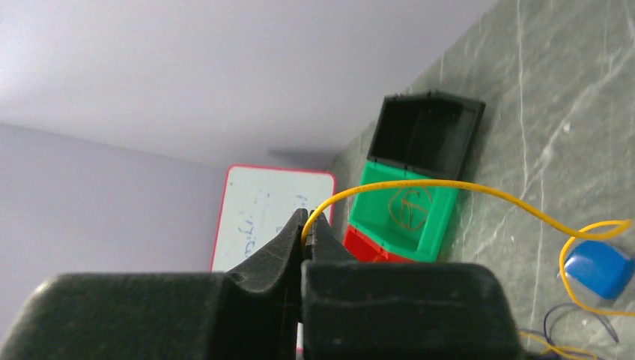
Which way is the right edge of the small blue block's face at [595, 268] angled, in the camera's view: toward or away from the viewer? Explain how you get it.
Normal (right, down, forward): [-0.87, -0.27, -0.41]
Result: Toward
